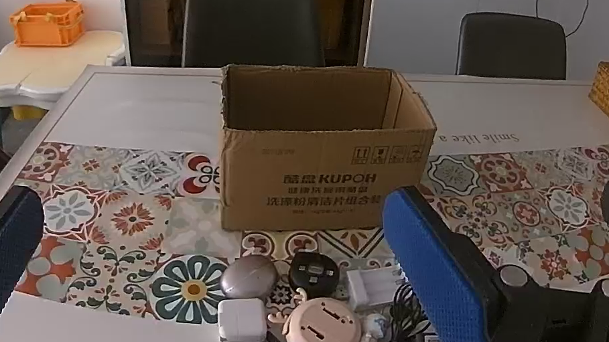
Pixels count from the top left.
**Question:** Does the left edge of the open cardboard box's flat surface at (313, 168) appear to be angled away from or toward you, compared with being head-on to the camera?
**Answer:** Toward

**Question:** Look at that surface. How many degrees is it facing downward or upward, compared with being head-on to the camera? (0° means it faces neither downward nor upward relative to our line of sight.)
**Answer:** 42° down

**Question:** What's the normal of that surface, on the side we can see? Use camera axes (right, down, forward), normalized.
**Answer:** [0.12, 0.66, -0.74]

